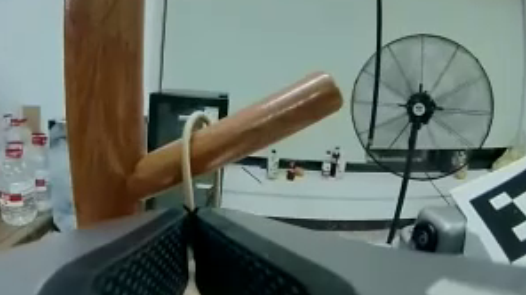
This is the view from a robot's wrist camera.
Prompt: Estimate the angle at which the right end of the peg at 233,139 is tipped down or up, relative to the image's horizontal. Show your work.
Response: Ends: right 338,87; left 127,185
Result: Up by 25°.

